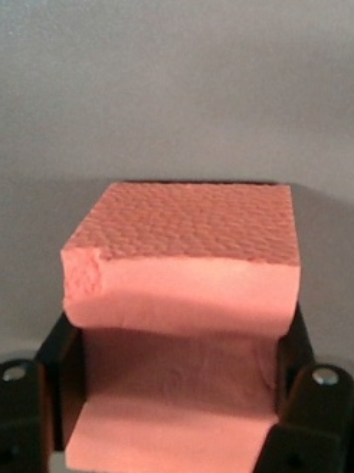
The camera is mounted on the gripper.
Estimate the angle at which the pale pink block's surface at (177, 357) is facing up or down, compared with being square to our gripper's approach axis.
Down by 6°
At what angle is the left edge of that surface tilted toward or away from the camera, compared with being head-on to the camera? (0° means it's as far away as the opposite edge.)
Away by 9°
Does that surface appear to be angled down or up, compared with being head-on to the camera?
Down
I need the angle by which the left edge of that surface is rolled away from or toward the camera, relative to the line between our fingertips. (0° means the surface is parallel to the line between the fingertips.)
Away by 4°
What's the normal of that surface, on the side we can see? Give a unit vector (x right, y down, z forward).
(-0.13, 0.36, -0.92)
